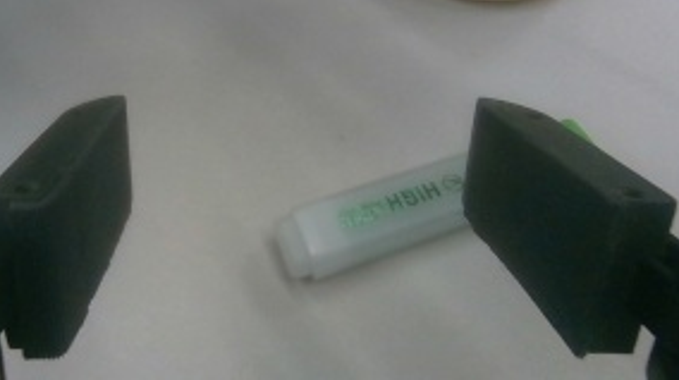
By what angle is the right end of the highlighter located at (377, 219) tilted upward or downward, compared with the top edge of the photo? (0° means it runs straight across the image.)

20° upward

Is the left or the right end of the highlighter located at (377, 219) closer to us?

the left end

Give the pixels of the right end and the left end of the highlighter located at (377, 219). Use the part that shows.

(479, 181) and (279, 255)

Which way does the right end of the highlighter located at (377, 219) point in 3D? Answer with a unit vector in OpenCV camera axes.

[0.91, -0.33, 0.25]

